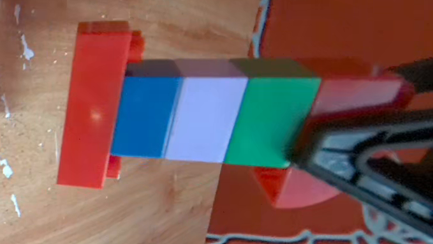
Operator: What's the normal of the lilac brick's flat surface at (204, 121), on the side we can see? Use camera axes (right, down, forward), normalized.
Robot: x=0.24, y=0.35, z=-0.91
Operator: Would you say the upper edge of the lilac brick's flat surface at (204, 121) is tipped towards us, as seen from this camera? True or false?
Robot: true
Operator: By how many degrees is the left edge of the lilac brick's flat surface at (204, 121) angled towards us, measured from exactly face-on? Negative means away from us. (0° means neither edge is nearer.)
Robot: 14
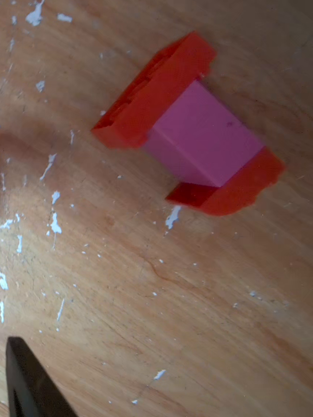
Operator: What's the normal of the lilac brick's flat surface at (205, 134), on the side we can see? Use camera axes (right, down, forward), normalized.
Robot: x=0.53, y=0.19, z=-0.83
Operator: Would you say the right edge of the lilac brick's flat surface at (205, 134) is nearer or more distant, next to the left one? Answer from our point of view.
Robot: more distant
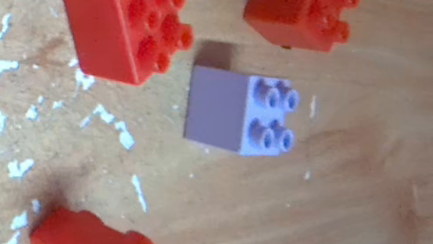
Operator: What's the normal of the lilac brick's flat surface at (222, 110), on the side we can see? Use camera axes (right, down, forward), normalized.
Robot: x=-0.38, y=0.05, z=-0.92
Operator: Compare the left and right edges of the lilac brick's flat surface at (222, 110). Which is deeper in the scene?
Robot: left
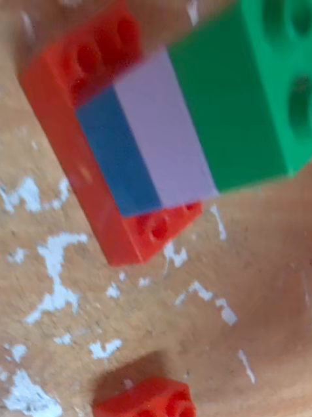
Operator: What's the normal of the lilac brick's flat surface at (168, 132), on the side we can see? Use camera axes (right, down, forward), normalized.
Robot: x=-0.64, y=0.45, z=-0.62
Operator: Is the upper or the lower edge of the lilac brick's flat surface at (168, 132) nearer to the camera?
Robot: upper
